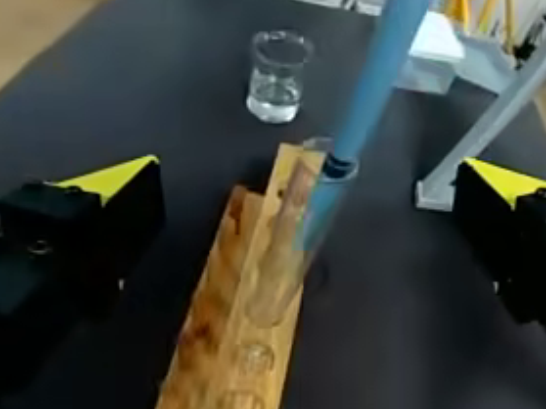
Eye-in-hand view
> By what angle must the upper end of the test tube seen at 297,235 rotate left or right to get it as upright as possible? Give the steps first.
Ends: upper 331,140; lower 262,327
Axis, lower to upper (right, down, forward): (0.17, -0.64, -0.75)
Up: (0.11, -0.58, -0.80)
Result: turn it left by 2 degrees
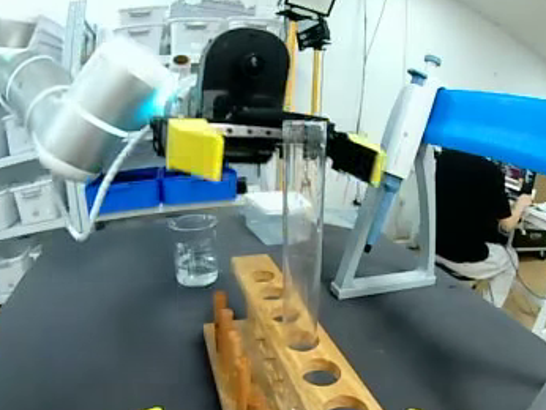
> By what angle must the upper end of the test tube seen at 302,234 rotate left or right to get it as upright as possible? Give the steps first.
Ends: upper 305,120; lower 297,349
Axis, lower to upper (right, down, forward): (0.00, -0.97, -0.24)
Up: (0.02, -0.97, -0.25)
Result: turn it right by 1 degree
